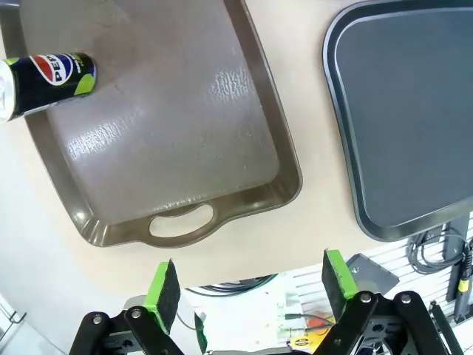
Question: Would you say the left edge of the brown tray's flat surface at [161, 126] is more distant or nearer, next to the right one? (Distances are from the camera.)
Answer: more distant

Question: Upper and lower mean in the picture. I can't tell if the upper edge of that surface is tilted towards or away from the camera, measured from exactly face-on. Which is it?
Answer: towards the camera

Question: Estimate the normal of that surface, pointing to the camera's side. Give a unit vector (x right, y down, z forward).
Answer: x=-0.11, y=0.39, z=-0.92

